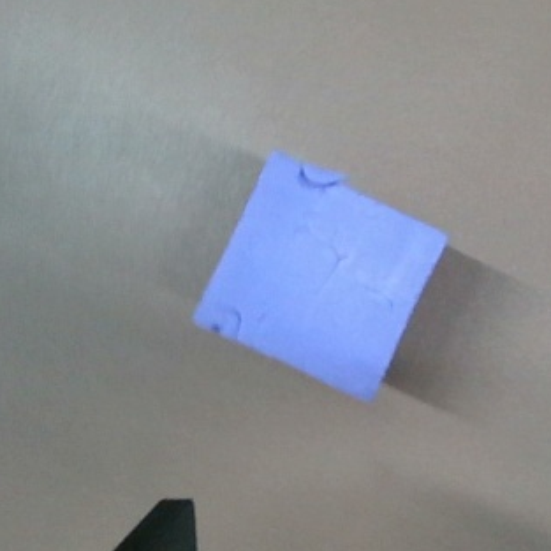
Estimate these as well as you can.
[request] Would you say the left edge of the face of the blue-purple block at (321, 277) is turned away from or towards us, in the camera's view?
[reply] Away from us
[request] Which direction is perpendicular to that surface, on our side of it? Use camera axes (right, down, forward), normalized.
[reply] [-0.23, -0.01, -0.97]
